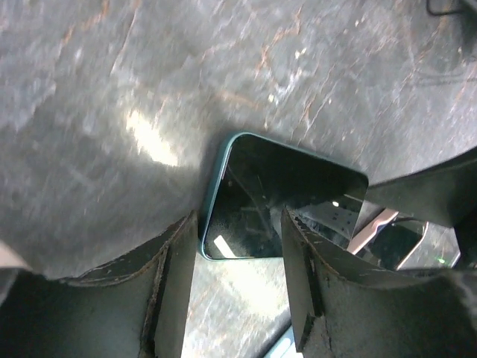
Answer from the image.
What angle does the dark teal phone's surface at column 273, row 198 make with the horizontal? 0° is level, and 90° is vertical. 1°
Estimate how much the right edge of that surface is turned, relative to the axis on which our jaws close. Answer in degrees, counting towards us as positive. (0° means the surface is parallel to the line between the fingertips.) -36
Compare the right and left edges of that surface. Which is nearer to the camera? left
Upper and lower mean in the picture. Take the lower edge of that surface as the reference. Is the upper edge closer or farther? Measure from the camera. closer
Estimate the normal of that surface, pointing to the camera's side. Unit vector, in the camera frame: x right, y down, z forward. [0.57, 0.24, -0.79]
